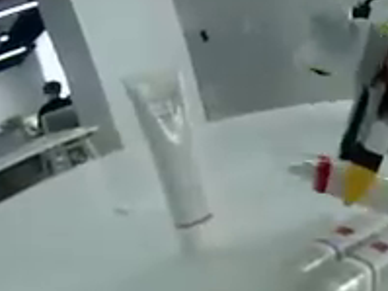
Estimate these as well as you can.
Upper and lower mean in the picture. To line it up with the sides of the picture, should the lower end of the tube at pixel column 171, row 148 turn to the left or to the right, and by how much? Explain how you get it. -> Ends: lower column 193, row 227; upper column 146, row 71
Result: Turn it to the left by 17°.
